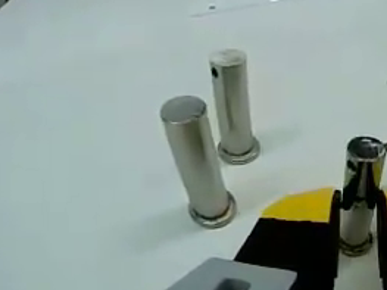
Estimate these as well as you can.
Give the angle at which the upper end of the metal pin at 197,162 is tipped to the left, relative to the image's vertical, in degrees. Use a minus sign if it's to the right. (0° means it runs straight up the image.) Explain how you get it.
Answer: Ends: upper 179,96; lower 220,227
Result: 17
